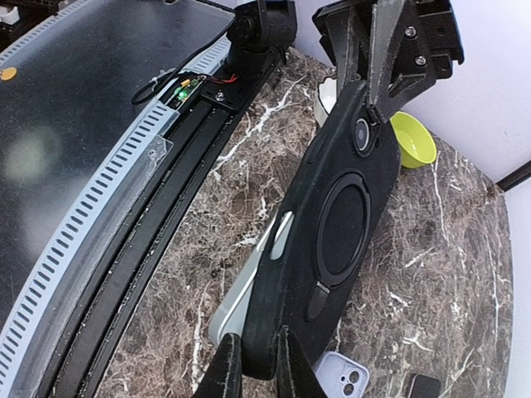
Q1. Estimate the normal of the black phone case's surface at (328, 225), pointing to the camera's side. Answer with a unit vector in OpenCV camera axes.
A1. x=0.71, y=0.13, z=-0.69

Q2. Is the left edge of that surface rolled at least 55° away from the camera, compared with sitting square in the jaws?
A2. nope

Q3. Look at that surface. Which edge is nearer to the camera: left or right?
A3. left

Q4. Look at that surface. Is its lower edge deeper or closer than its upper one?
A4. deeper

